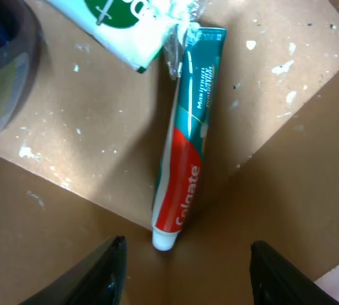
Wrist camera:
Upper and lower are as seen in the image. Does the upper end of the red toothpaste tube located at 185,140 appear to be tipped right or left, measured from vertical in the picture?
right
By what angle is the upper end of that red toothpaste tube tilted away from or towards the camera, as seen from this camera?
towards by 28°
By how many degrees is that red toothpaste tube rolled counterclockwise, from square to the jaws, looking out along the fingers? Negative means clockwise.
-11
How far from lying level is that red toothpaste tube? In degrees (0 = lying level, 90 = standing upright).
3°
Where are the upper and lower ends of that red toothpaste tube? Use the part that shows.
210,25 and 162,250
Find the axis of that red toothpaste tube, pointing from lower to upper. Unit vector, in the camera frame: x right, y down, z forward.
[0.17, -0.88, -0.45]
